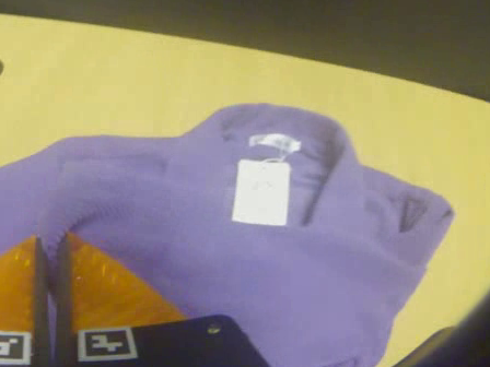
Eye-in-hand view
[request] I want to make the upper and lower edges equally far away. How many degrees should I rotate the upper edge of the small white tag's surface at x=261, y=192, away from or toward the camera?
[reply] turn it toward the camera by 30 deg
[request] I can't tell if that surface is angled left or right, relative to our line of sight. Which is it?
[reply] right
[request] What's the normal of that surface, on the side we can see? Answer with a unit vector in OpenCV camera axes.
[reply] [0.25, -0.50, -0.83]
